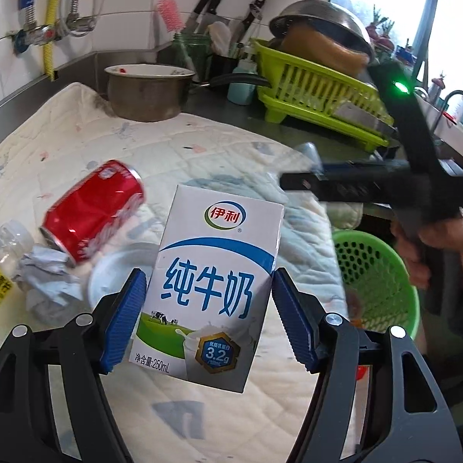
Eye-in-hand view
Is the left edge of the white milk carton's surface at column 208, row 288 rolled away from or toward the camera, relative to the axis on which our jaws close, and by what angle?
Away from the camera by 4°.
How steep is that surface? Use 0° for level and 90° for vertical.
20°.
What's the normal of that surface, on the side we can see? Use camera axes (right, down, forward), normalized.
(0.03, -0.35, -0.94)
